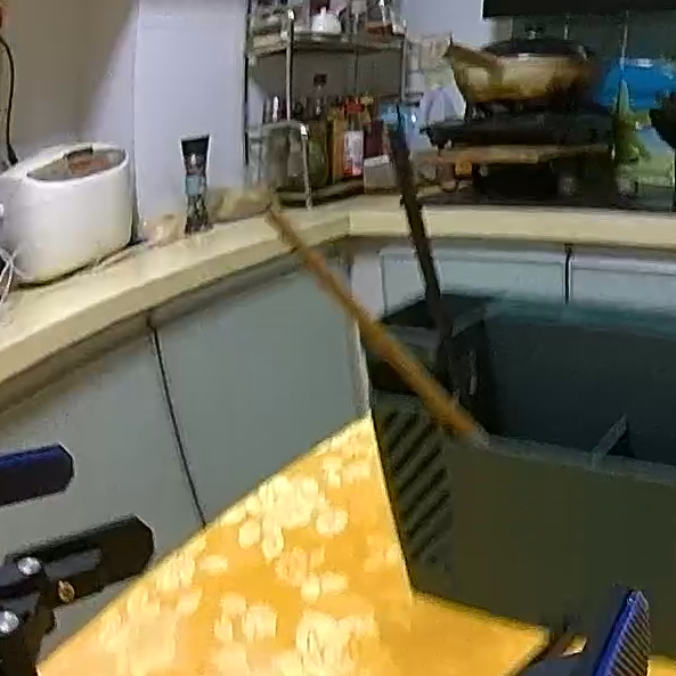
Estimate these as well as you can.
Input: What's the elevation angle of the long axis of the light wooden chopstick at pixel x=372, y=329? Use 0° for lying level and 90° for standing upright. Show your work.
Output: Ends: lower x=482, y=446; upper x=269, y=208
Axis, upper to lower (right, down, forward): [0.70, 0.71, 0.05]
Up: [-0.15, -0.95, -0.27]
Result: 53°
